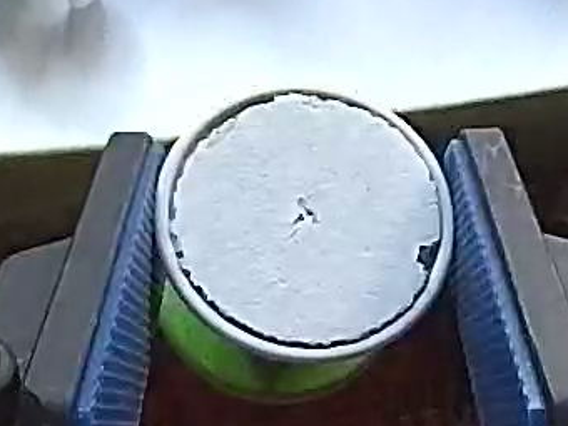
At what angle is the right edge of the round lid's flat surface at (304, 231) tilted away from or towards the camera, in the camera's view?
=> away from the camera by 11°
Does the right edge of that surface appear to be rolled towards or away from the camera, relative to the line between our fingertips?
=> away from the camera
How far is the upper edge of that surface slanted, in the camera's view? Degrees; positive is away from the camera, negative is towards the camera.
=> 28
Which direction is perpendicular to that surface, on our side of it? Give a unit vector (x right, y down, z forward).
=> [0.15, -0.47, -0.87]
